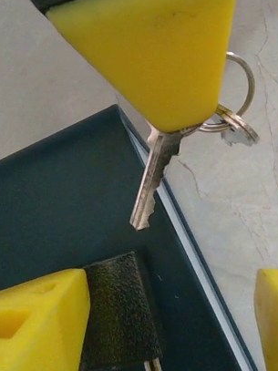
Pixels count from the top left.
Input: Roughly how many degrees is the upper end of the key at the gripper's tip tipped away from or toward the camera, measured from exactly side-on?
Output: 0 deg
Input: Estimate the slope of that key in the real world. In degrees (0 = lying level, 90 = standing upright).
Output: 2 deg
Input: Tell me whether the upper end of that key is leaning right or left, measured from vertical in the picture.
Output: right
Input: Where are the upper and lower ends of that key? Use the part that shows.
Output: (172, 126) and (134, 229)
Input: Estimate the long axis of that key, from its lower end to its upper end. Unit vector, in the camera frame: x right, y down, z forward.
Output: x=0.34, y=-0.94, z=-0.04
